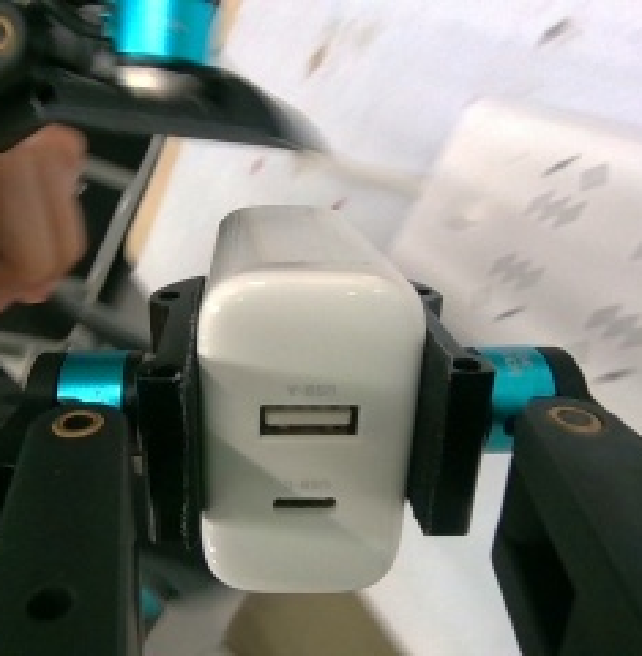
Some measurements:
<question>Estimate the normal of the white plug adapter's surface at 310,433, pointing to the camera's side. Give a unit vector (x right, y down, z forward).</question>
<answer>(0.16, 0.33, -0.93)</answer>
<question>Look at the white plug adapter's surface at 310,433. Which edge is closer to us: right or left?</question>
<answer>the left edge</answer>
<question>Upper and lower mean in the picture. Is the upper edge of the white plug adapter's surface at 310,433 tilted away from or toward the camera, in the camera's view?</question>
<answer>toward the camera</answer>
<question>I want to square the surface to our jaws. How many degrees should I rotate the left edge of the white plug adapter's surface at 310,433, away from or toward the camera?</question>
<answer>turn it 1° away from the camera</answer>
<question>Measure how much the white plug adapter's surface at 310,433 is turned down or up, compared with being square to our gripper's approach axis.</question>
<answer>1° down</answer>
